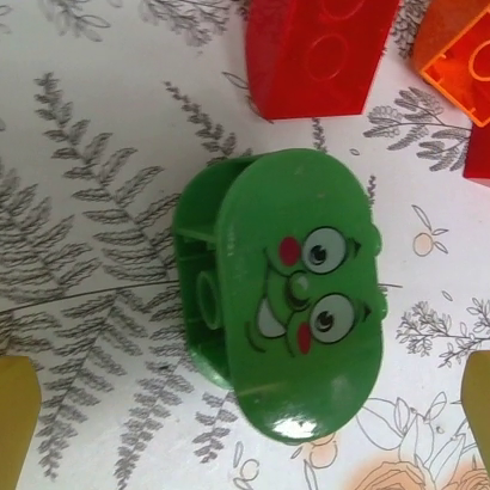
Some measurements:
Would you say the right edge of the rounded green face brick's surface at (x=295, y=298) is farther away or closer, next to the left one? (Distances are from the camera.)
farther away

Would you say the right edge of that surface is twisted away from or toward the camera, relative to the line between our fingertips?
away from the camera

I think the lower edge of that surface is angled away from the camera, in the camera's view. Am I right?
yes

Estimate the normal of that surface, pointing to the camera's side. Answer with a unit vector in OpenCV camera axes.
(0.41, 0.09, -0.91)

